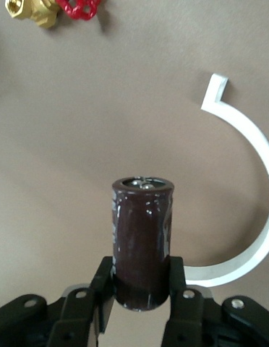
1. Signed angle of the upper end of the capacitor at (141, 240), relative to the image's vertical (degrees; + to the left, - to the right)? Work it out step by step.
Ends: upper (140, 176); lower (142, 310)
Result: 0
